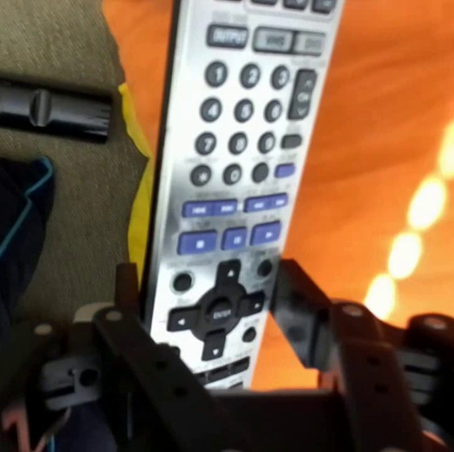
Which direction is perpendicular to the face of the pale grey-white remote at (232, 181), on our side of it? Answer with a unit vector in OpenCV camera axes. [0.53, 0.34, -0.78]
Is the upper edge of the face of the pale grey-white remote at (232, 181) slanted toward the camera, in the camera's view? Yes
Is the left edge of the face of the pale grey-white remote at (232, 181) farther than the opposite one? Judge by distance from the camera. No
